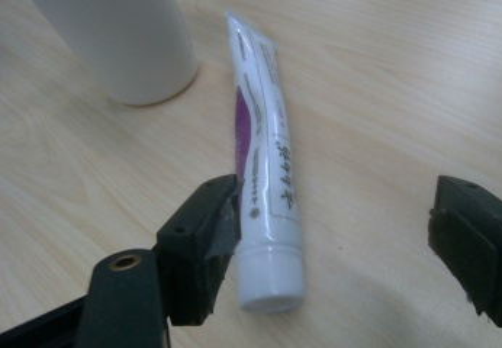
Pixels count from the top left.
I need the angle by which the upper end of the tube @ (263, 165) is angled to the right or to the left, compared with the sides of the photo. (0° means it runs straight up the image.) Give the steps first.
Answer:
Ends: upper (252, 13); lower (274, 312)
Result: To the left by 4 degrees.
